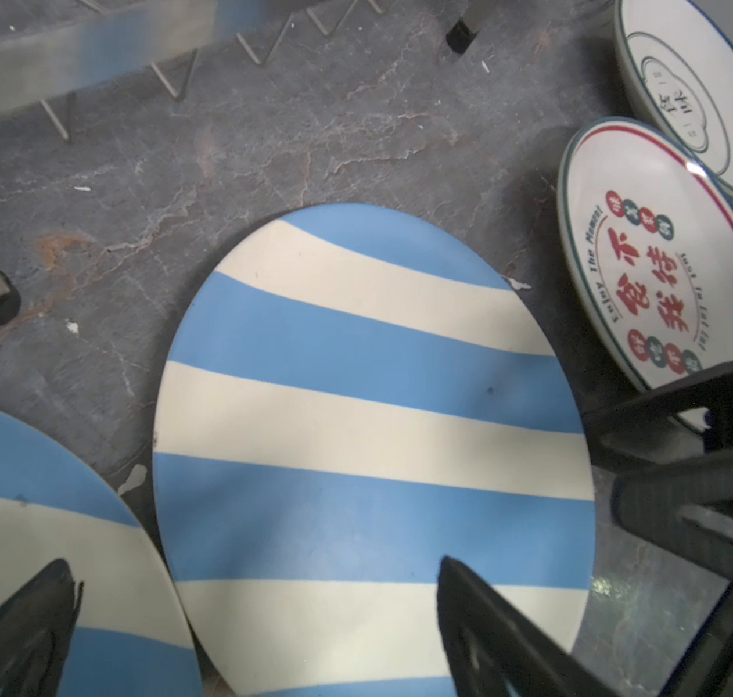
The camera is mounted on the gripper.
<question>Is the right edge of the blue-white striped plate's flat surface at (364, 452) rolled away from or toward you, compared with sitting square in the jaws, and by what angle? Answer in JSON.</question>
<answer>{"direction": "away", "degrees": 18}</answer>
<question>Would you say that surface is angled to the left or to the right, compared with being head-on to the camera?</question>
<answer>Right</answer>
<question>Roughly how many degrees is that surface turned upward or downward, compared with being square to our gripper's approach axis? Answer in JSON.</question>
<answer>{"direction": "up", "degrees": 40}</answer>
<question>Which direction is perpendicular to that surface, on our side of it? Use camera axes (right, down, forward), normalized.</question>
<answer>[0.55, -0.24, -0.80]</answer>
